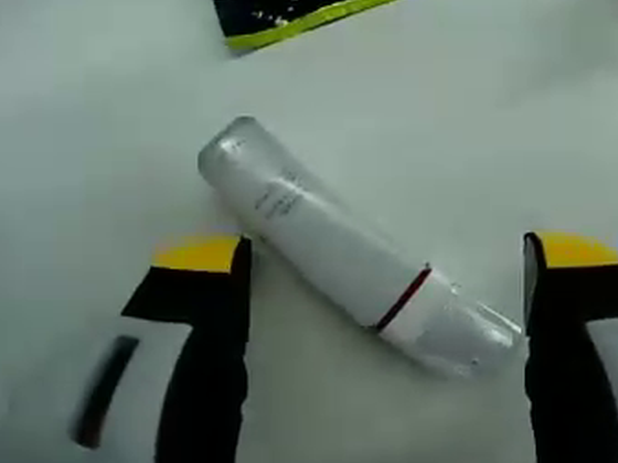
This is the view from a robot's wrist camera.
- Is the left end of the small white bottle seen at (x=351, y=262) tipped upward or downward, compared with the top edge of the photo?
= up
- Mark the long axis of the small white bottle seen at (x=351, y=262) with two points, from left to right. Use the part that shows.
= (x=215, y=137) and (x=502, y=365)
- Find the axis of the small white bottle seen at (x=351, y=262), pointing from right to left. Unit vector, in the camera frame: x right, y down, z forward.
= (-0.73, -0.66, 0.17)
